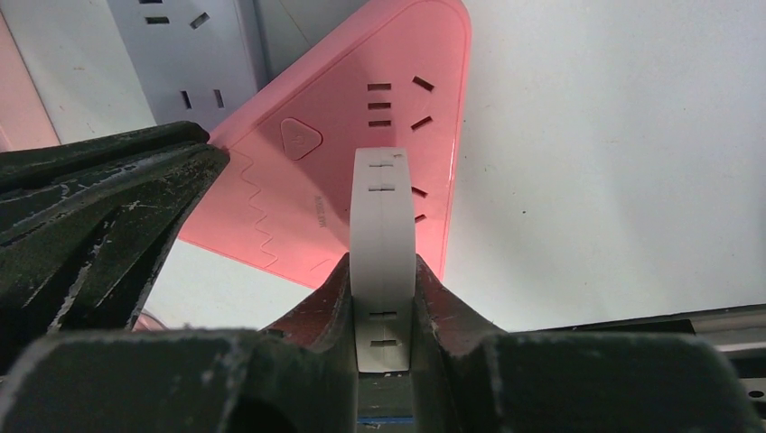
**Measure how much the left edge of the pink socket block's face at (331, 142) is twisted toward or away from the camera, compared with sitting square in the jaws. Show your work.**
Normal (right, down, forward): [0.05, 0.61, -0.79]
Line between the fingertips: [1.00, 0.00, -0.01]
Result: Toward by 3°

